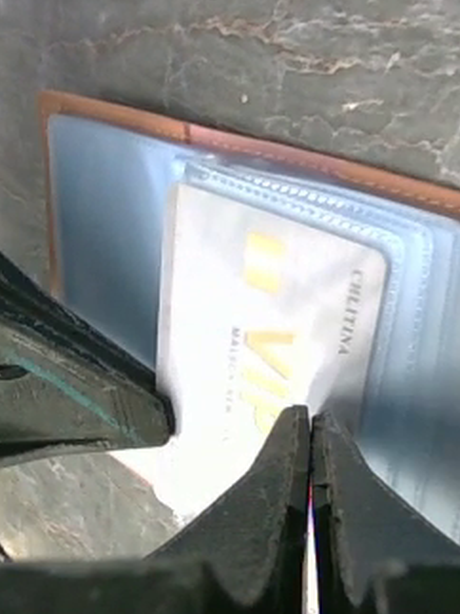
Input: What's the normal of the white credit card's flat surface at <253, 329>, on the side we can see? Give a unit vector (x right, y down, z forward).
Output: [-0.66, 0.22, -0.72]
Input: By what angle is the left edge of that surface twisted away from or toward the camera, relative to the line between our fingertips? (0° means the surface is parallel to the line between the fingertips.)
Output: away by 35 degrees
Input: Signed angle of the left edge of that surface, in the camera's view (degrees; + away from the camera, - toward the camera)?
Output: 41
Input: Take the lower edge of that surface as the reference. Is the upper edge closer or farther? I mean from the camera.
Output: closer
